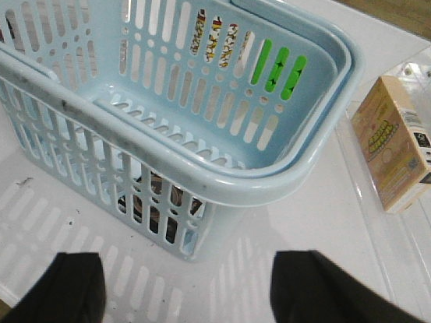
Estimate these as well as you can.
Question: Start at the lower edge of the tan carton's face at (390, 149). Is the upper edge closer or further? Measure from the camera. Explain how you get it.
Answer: Normal (right, down, forward): [-0.97, -0.10, -0.21]
Result: Further

